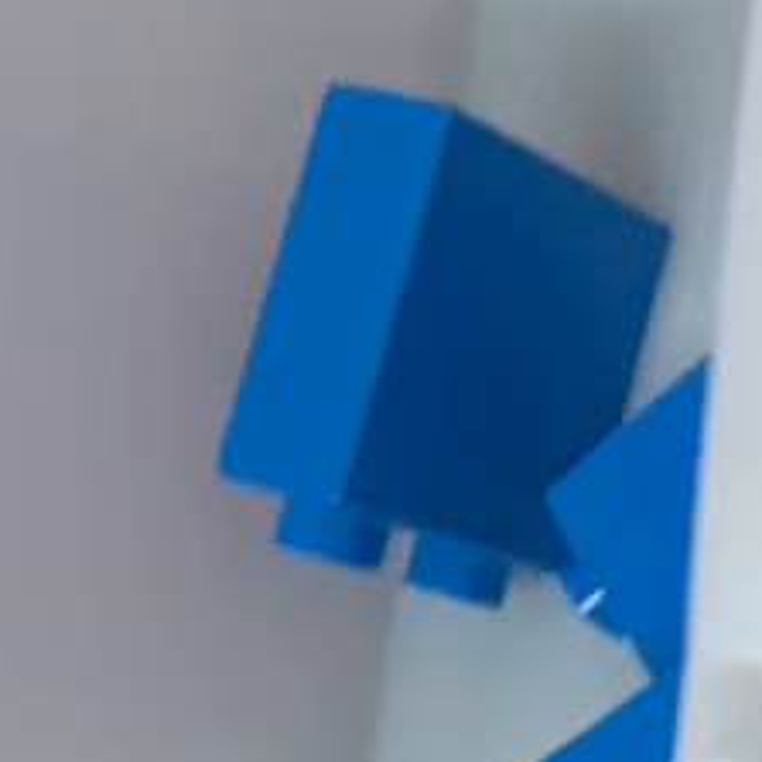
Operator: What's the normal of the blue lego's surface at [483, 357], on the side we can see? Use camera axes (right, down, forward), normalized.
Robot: [0.65, 0.10, -0.75]
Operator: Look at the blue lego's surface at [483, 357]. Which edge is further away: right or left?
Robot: right
